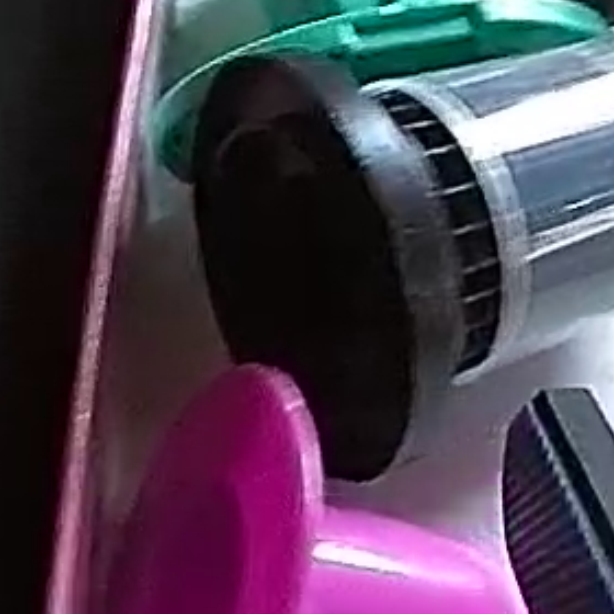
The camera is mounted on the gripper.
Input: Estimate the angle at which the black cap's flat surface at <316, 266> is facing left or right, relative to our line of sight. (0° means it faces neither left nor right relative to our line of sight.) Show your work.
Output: Normal (right, down, forward): x=-0.84, y=0.20, z=-0.51
Result: 58 degrees left
